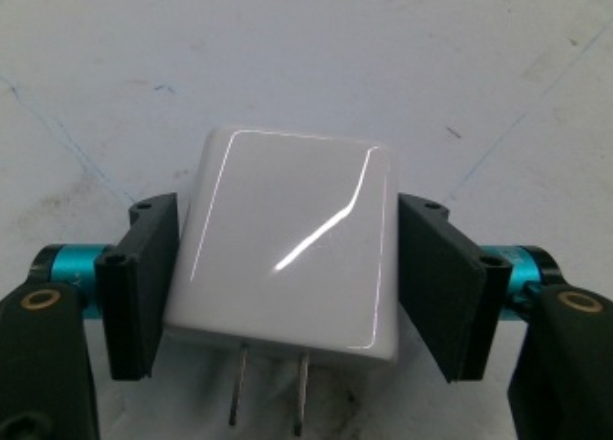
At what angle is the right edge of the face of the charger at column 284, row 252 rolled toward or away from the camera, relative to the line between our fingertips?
Toward by 3°

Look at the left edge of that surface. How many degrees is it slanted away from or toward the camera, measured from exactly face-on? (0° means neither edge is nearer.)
Toward by 2°

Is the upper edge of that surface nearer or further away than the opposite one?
Further away

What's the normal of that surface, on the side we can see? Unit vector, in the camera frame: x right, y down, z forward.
x=0.08, y=-0.35, z=-0.93

